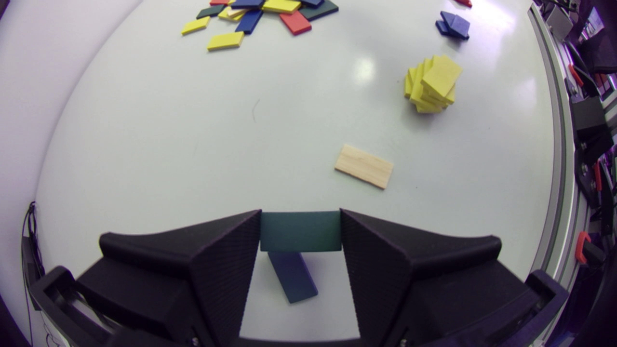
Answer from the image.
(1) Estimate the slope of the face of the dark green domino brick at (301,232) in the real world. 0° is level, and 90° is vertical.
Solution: 8°
